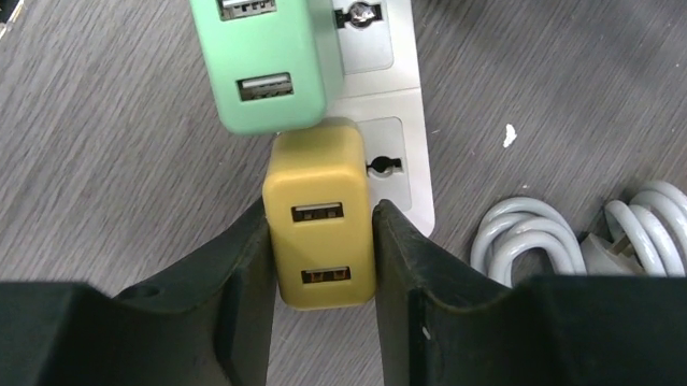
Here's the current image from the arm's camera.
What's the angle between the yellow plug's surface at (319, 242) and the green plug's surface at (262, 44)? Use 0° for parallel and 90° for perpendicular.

4°

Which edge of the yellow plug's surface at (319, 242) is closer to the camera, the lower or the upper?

the upper edge

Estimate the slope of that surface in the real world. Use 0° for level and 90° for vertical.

15°

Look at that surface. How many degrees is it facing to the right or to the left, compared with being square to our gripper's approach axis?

0°

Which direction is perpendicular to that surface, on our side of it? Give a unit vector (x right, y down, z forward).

[0.02, 0.37, -0.93]

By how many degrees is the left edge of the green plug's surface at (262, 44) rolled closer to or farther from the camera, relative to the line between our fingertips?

4° farther from the camera

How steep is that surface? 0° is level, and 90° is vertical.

18°

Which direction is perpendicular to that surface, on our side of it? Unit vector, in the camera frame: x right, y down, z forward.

[-0.04, 0.36, -0.93]

